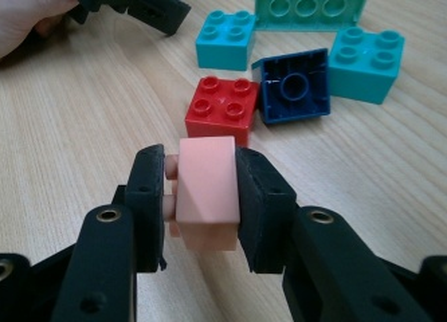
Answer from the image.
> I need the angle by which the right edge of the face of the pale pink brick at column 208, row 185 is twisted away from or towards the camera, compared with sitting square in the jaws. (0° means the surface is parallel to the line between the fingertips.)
7 deg towards
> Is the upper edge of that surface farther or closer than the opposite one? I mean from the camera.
Farther
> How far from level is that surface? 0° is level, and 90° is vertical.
7 deg
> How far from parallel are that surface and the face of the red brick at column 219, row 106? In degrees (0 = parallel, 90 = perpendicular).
5 deg
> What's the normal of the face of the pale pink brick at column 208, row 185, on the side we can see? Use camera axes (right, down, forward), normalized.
(0.03, -0.48, -0.88)
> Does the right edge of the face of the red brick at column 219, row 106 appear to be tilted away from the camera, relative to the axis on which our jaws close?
No
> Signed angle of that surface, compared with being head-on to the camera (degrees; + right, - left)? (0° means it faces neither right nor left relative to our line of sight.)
-4
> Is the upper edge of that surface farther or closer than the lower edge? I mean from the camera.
Farther
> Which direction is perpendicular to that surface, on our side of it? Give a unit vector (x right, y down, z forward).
(-0.03, -0.52, -0.85)
